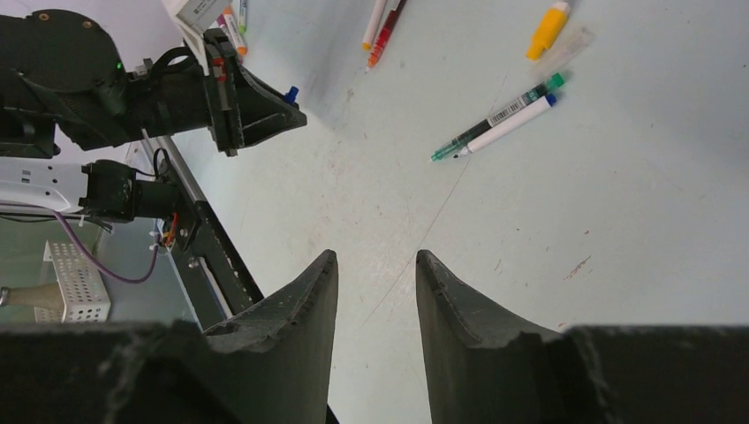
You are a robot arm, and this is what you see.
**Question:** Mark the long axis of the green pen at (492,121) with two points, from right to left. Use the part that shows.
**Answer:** (562,76) and (431,160)

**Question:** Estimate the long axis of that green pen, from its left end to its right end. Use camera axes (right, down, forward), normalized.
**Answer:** (0.70, -0.42, -0.58)

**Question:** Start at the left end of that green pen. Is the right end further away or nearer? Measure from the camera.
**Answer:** nearer

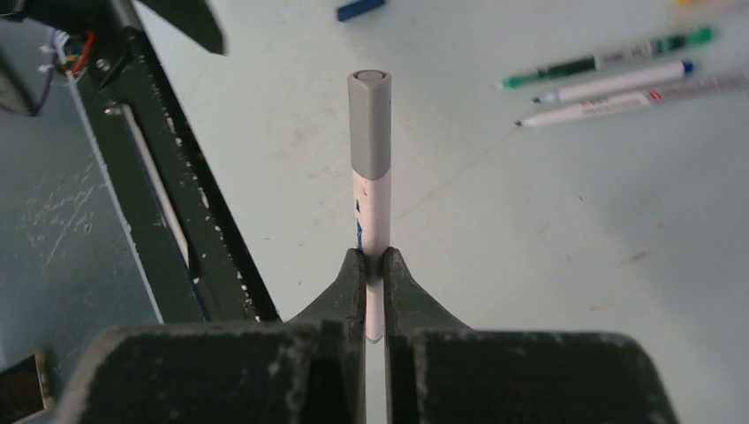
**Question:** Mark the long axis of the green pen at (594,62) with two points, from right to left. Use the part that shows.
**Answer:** (712,34) and (502,83)

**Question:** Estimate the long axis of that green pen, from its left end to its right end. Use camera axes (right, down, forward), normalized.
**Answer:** (0.90, -0.11, -0.43)

